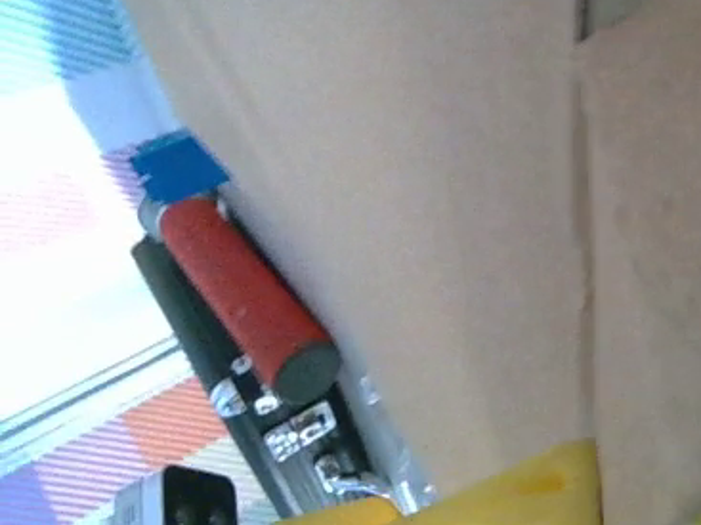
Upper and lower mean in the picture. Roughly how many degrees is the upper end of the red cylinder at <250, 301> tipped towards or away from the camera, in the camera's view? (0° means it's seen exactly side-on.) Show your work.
Ends: upper <171, 205>; lower <325, 392>
Axis, lower to upper (right, down, forward): x=-0.48, y=-0.49, z=0.73
Result: away by 50°
